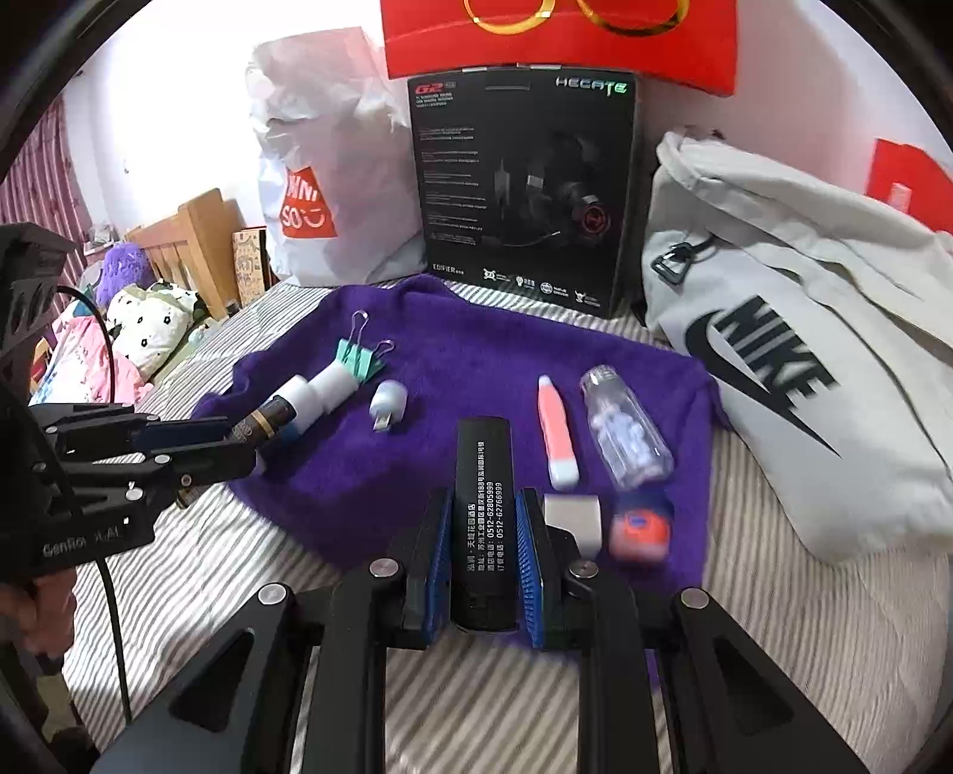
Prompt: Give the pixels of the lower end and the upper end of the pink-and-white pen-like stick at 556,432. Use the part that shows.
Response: 566,489 and 544,375

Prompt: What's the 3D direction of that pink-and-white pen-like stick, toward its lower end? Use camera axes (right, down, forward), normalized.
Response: (0.01, 0.68, -0.73)

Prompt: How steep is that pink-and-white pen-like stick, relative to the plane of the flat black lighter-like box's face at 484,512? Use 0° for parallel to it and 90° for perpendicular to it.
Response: 6 degrees.

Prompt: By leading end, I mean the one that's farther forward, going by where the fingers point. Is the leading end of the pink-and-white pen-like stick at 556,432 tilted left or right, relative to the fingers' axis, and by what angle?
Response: 2 degrees left.

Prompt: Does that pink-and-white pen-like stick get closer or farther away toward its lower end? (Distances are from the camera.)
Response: Closer.

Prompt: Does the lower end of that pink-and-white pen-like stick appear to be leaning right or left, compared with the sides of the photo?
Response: Right.

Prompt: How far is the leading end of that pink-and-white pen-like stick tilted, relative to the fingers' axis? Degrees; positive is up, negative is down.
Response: 31

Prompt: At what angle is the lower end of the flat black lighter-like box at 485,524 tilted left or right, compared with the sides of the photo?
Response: 1 degree right.

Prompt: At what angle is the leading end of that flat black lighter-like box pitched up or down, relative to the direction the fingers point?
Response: 37 degrees up.

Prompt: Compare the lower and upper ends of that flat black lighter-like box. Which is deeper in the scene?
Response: The upper end.

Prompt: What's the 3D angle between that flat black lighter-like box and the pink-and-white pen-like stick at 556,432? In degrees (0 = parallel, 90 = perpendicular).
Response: 6 degrees.

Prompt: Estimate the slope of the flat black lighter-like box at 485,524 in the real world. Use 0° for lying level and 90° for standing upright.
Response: 6 degrees.

